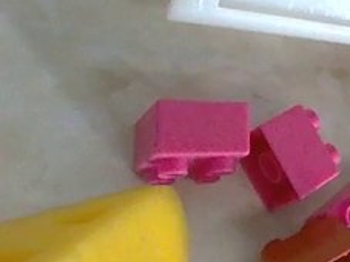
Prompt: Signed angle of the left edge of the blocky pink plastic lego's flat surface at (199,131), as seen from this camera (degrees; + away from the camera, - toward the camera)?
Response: -16

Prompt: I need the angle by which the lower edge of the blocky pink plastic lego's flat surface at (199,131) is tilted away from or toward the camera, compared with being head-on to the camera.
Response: toward by 15 degrees

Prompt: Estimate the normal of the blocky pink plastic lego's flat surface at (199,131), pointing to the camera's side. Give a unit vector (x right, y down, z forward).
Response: x=0.24, y=-0.24, z=-0.94

